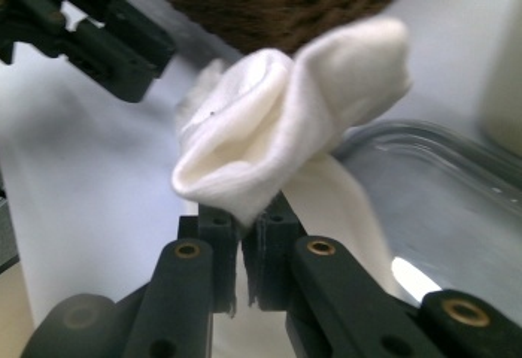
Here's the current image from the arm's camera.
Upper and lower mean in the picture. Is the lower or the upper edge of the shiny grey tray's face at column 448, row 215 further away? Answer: upper
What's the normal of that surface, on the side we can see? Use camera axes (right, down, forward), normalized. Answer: x=-0.20, y=-0.47, z=-0.86
